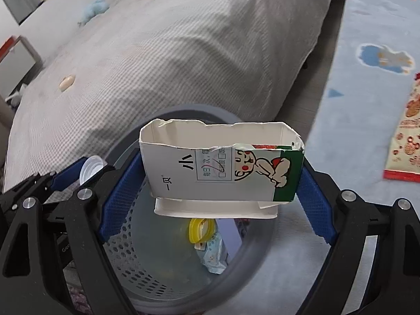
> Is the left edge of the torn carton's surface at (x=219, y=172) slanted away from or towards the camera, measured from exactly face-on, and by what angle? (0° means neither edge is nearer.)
away by 7°
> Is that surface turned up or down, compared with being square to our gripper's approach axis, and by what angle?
down by 1°
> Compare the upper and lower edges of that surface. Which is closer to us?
upper
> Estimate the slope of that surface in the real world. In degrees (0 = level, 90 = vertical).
62°
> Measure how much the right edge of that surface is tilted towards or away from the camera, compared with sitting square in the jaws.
towards by 7°
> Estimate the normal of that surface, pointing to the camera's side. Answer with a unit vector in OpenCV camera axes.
(-0.15, 0.54, -0.83)
